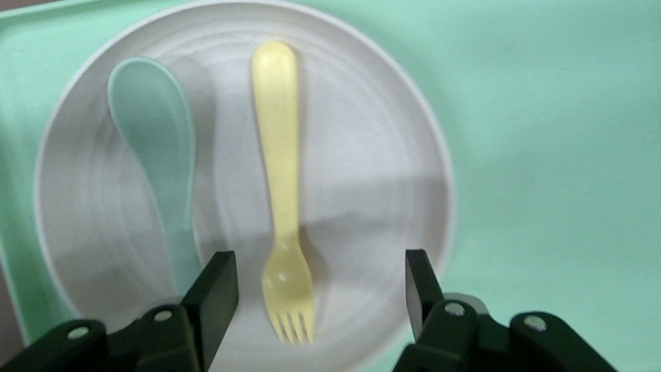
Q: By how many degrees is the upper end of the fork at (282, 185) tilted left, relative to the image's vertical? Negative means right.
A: 4
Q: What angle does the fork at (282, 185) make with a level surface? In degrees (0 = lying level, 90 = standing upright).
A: 2°
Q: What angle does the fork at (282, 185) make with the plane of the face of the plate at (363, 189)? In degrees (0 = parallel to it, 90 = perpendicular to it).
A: 2°
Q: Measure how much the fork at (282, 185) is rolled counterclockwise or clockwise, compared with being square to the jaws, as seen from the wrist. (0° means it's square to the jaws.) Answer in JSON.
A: {"direction": "counterclockwise", "degrees": 2}
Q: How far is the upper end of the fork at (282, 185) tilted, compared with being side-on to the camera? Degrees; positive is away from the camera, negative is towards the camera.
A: -14
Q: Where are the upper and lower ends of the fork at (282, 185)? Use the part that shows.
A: (273, 41) and (292, 344)
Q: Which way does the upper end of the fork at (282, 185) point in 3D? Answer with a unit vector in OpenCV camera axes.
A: [-0.05, -0.97, -0.23]
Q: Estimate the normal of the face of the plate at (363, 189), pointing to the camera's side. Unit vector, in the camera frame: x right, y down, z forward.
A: [-0.01, 0.27, -0.96]
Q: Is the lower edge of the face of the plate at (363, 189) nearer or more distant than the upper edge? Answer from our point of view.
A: More distant
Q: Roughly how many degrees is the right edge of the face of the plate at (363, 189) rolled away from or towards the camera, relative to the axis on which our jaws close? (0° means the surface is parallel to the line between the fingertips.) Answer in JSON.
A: {"direction": "away", "degrees": 1}
